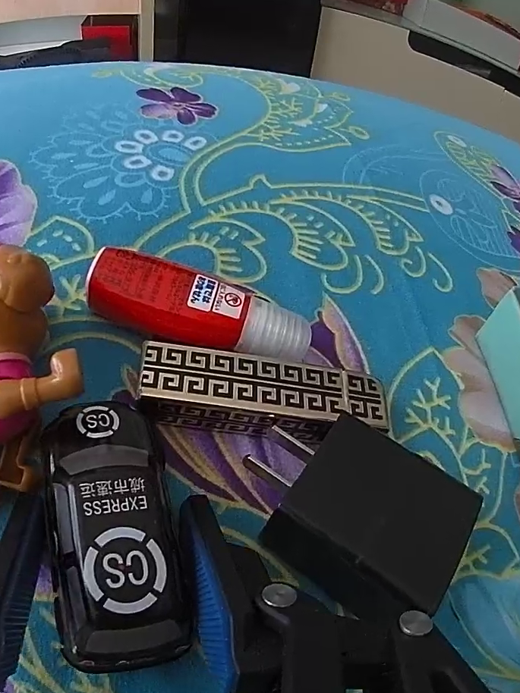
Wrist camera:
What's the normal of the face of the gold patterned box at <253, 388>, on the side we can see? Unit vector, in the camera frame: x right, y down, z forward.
[0.24, -0.59, -0.77]
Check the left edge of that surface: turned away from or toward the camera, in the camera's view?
toward the camera
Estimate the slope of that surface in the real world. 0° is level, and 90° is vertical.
1°
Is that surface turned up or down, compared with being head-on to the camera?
up
